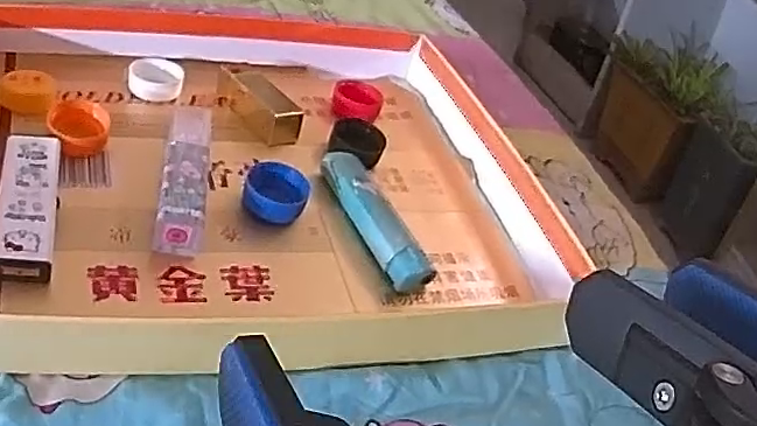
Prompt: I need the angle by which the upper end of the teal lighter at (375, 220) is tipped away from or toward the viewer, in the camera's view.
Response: Away by 32 degrees.

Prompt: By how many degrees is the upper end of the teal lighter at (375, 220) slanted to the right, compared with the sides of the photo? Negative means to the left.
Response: -34

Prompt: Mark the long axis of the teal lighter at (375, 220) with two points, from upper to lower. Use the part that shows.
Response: (328, 151) and (420, 290)

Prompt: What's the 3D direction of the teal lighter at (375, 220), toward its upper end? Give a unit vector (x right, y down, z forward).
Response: (-0.49, -0.69, 0.53)

